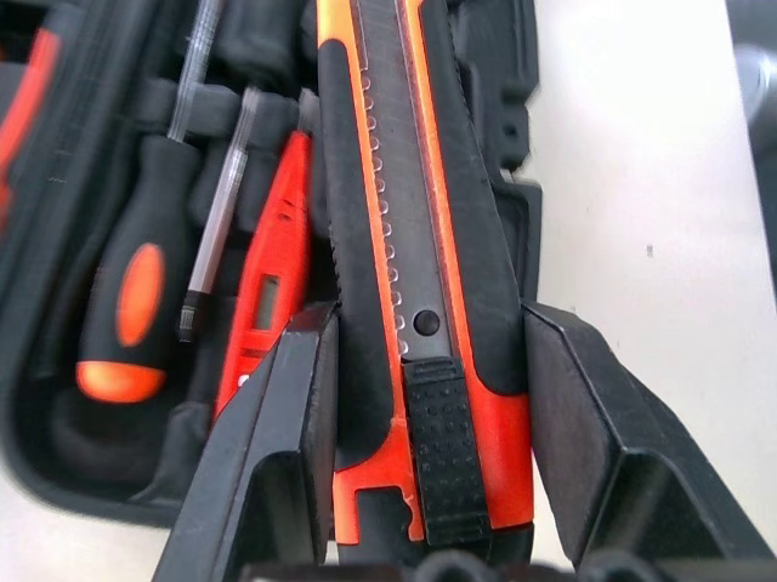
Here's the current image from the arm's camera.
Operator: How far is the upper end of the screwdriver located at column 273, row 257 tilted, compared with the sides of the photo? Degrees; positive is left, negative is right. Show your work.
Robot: Ends: upper column 316, row 93; lower column 231, row 420
Result: -15
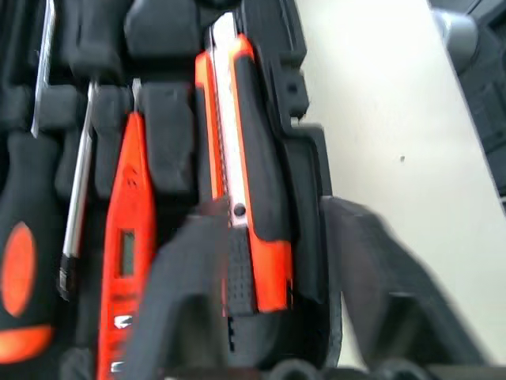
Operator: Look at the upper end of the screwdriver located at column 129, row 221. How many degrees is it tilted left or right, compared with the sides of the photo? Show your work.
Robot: Ends: upper column 142, row 80; lower column 115, row 378
Result: right by 5°
